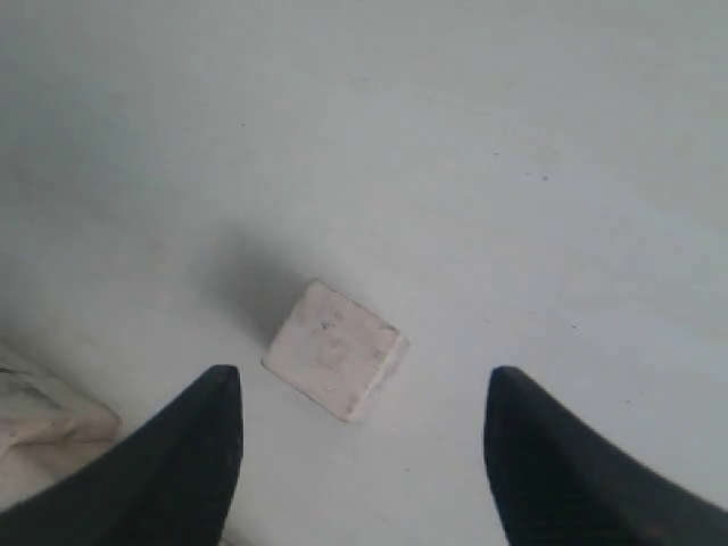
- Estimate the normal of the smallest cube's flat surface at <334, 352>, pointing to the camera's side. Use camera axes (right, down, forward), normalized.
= (-0.16, -0.22, -0.96)
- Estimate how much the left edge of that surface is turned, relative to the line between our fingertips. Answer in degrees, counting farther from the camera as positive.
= 11
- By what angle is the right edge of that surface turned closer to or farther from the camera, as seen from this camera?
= closer to the camera by 12°
